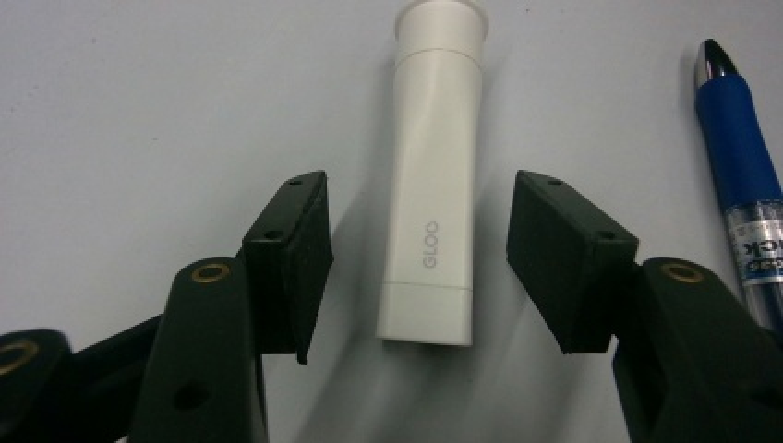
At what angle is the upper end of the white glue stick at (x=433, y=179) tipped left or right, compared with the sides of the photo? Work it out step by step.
Ends: upper (x=444, y=0); lower (x=423, y=343)
Result: 3° right
